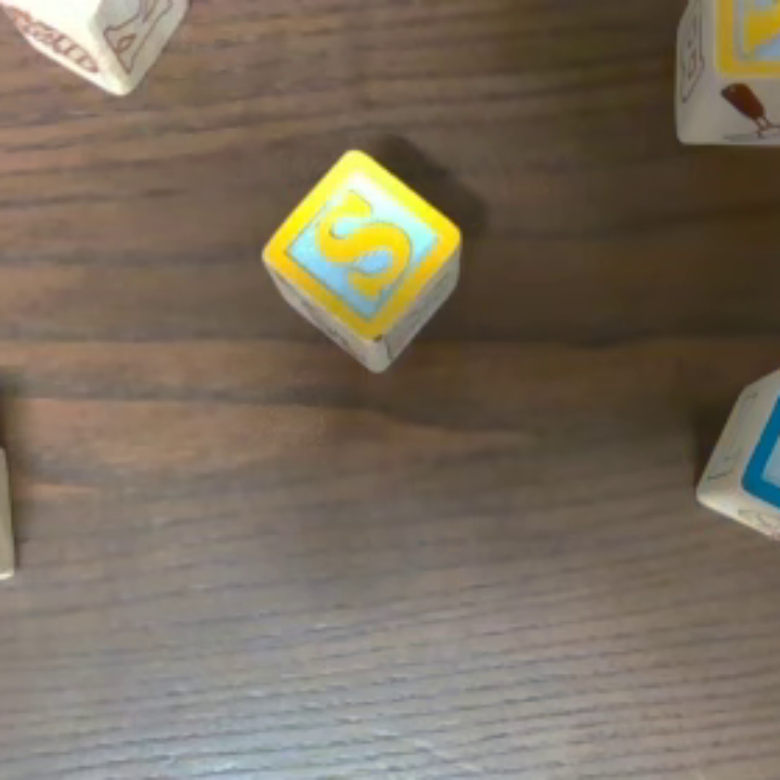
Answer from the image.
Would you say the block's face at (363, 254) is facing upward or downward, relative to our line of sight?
Upward.
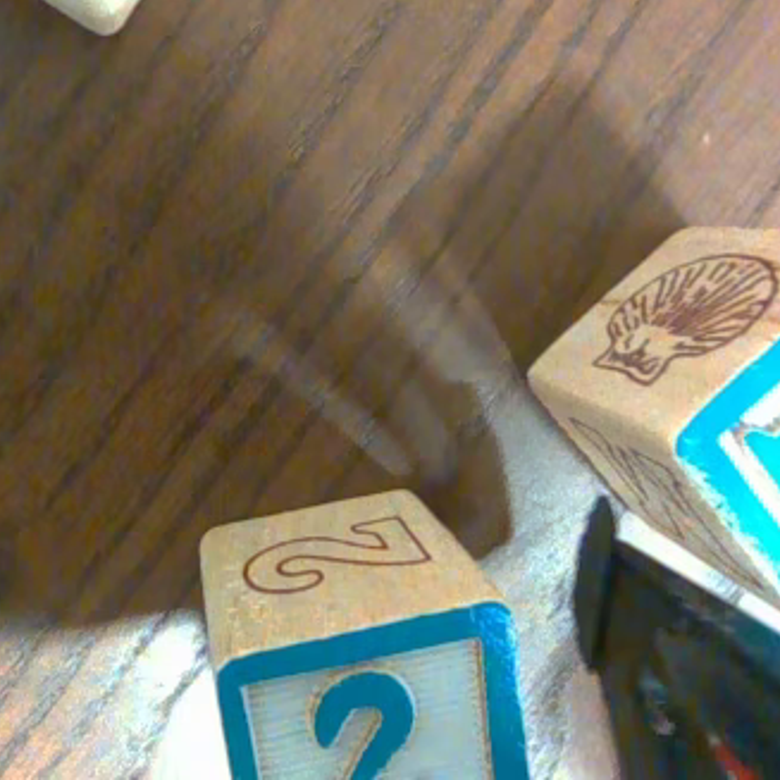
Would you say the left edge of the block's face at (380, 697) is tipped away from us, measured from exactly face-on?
No.
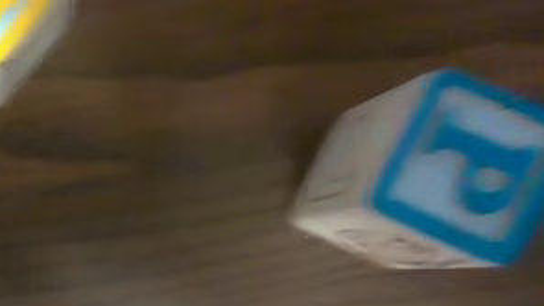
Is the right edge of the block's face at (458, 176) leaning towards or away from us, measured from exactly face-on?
Away from us.
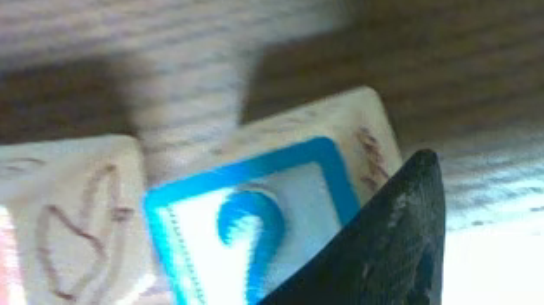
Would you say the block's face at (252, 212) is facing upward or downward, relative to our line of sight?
Downward.
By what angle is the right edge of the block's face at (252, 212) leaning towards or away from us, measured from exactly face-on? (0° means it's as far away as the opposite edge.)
21 deg towards us.
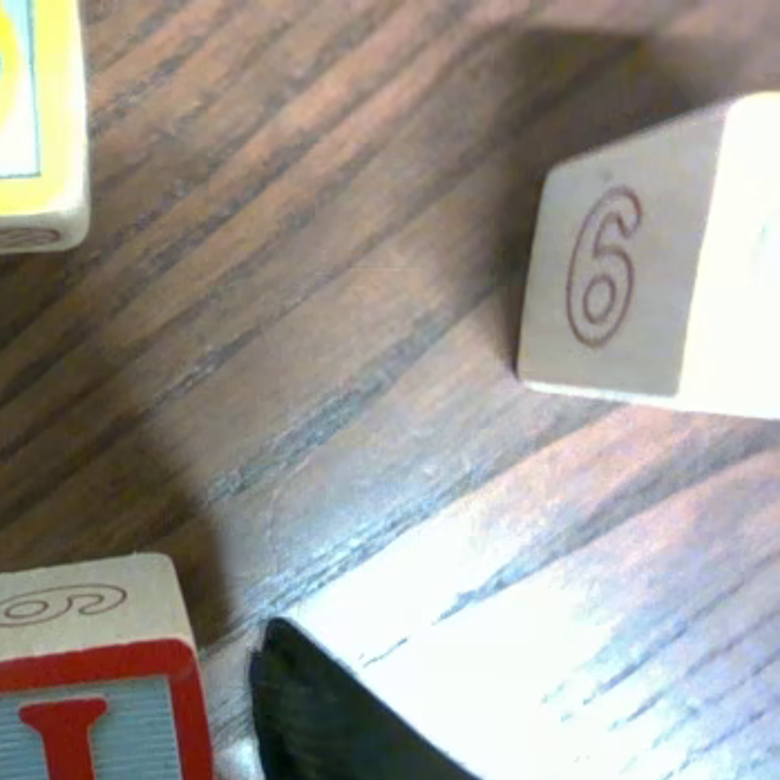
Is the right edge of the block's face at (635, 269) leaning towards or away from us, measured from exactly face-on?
Towards us.
